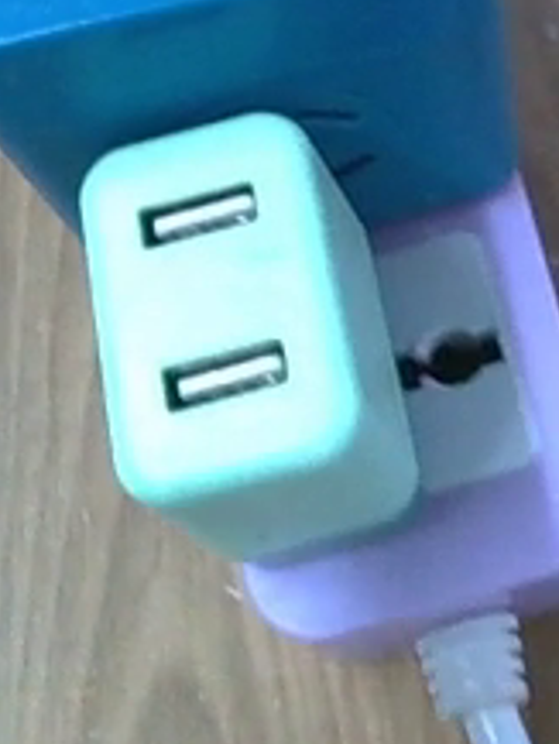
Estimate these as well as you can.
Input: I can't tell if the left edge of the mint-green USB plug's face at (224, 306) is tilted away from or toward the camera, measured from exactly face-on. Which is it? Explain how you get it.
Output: Normal (right, down, forward): [-0.17, -0.26, -0.95]
Result: Away
